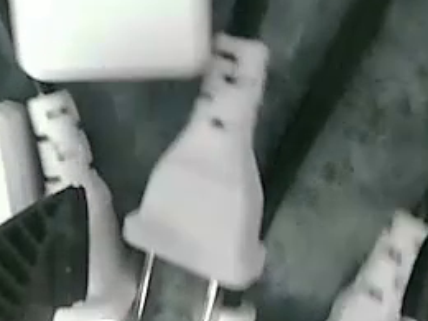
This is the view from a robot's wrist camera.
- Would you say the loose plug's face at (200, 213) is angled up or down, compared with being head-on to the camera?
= Down
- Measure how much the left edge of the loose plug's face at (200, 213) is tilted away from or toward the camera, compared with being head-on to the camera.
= Away from the camera by 8 degrees
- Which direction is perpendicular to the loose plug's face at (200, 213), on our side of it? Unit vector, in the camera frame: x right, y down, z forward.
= [-0.11, 0.11, -0.99]
